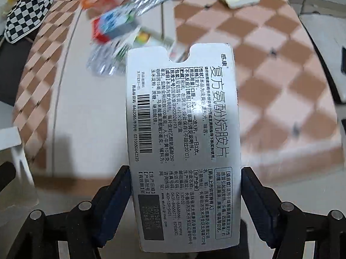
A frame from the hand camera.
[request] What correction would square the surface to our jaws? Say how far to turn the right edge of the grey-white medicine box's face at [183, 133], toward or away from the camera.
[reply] Turn it toward the camera by 3°.
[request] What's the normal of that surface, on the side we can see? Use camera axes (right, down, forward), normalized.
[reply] x=-0.02, y=-0.01, z=-1.00
